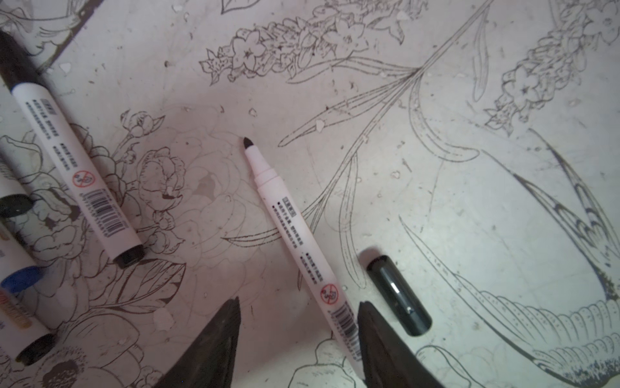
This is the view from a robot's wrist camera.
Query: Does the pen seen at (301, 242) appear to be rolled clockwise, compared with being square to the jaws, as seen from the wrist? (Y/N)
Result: N
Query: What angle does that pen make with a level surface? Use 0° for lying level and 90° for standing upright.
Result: 4°.
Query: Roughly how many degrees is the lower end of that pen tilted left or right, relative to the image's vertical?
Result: 28° right.
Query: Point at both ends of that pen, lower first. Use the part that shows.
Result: (369, 374) and (246, 137)
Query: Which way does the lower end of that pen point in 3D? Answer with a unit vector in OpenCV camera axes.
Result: x=0.50, y=0.86, z=-0.06
